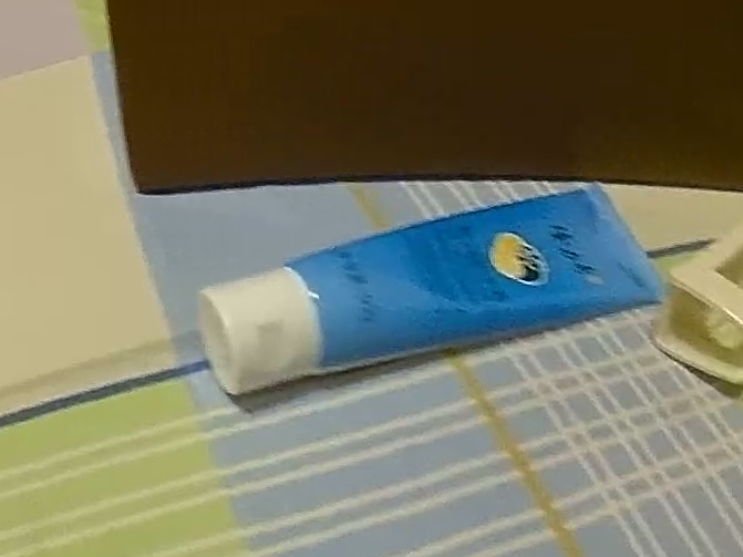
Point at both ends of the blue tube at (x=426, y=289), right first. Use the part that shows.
(x=648, y=237) and (x=206, y=351)
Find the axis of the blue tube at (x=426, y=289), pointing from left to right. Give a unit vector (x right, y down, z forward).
[0.82, -0.21, 0.53]
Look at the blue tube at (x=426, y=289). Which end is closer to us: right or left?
Left.
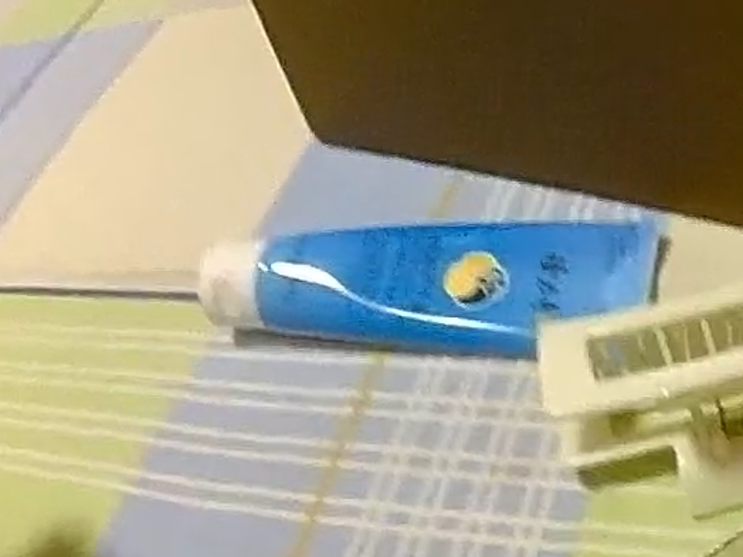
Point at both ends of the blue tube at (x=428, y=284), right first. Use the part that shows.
(x=658, y=281) and (x=200, y=292)
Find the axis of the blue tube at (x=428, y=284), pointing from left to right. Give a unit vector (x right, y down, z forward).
[0.96, -0.02, -0.29]
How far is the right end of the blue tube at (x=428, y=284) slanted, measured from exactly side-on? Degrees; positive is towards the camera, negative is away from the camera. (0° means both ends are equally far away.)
15
